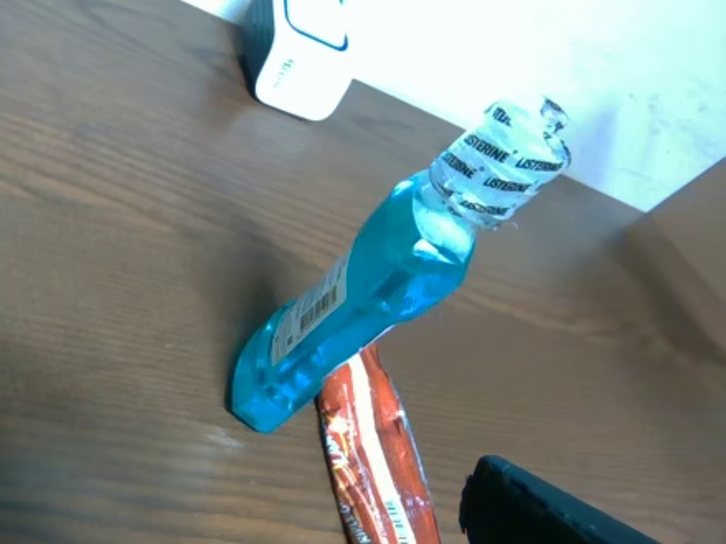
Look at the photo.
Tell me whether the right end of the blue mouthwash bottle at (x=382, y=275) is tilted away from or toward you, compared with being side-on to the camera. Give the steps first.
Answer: Ends: right (x=560, y=108); left (x=234, y=413)
Axis, left to right (right, down, forward): [0.63, -0.64, -0.43]
Result: Toward me
